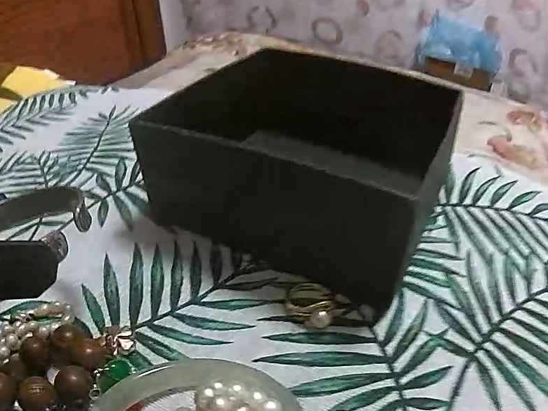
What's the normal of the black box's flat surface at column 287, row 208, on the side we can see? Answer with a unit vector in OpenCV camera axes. x=-0.49, y=0.52, z=-0.70
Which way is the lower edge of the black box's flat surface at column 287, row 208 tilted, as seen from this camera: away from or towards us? Away.
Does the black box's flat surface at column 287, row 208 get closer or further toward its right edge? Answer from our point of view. Closer.
